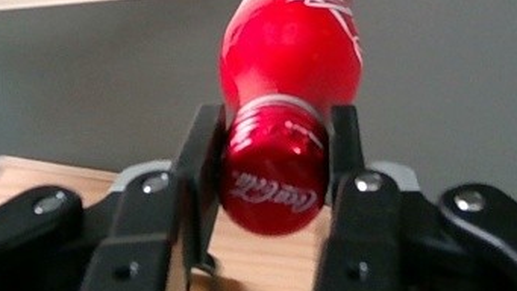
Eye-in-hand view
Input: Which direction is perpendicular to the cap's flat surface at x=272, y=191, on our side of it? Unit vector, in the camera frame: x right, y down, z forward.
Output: x=-0.12, y=0.48, z=-0.87
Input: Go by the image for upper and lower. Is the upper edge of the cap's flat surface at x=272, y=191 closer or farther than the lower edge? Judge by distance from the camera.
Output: Closer.
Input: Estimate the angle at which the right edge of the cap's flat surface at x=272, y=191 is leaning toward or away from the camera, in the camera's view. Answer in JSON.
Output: {"direction": "toward", "degrees": 7}
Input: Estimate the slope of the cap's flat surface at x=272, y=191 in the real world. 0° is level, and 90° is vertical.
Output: 6 degrees.
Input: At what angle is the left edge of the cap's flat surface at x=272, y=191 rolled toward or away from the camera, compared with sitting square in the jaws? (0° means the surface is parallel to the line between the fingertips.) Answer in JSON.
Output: {"direction": "away", "degrees": 3}
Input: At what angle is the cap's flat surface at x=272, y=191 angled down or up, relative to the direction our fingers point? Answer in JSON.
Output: {"direction": "down", "degrees": 2}
